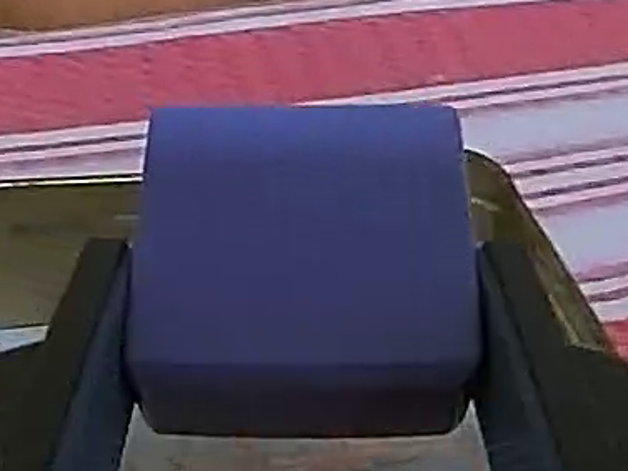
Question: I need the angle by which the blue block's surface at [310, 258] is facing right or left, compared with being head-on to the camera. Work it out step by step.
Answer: Normal (right, down, forward): x=0.04, y=-0.43, z=-0.90
Result: Right by 2 degrees.

